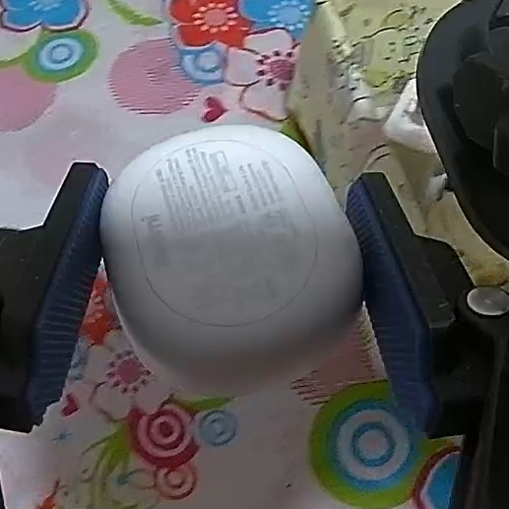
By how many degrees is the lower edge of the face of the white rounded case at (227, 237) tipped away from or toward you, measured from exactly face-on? 24° toward.
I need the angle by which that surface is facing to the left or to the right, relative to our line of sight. 4° left.
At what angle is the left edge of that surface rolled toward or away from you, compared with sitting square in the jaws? 5° away.
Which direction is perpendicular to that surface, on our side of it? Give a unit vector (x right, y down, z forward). [-0.02, -0.39, -0.92]
